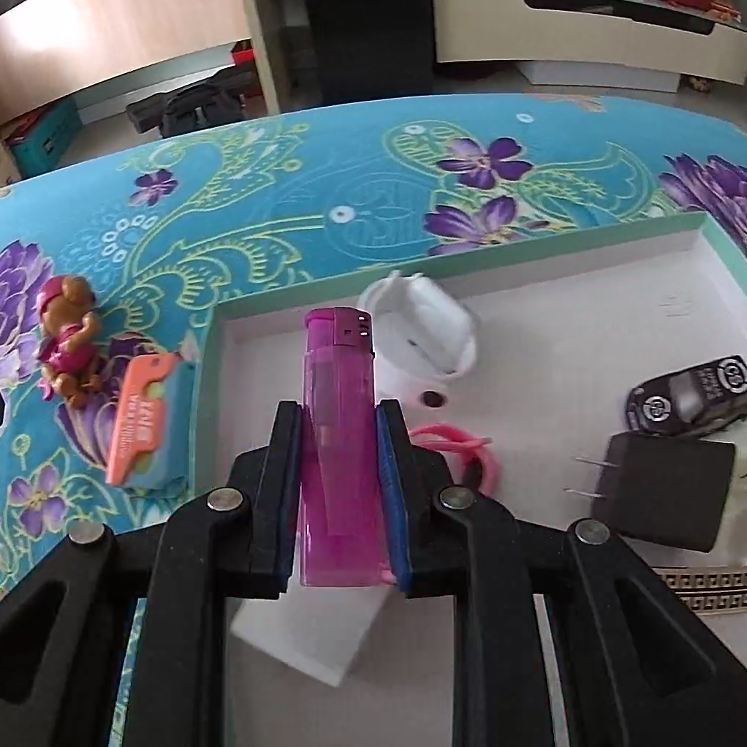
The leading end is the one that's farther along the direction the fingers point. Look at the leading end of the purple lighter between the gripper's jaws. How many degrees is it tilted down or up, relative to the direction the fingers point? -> Up by 47 deg.
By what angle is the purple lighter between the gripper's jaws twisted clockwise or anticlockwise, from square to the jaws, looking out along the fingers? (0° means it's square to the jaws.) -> Anticlockwise by 3 deg.
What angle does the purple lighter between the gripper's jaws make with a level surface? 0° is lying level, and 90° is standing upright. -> 10 deg.
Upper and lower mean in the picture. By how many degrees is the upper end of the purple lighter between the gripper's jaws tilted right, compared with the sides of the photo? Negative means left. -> -2
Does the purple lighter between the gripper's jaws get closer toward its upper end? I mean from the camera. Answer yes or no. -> No.
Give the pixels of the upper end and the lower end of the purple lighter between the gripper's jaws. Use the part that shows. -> [334, 307] and [346, 586]
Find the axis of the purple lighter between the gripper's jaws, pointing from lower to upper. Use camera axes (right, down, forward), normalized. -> x=-0.07, y=-0.95, z=0.32
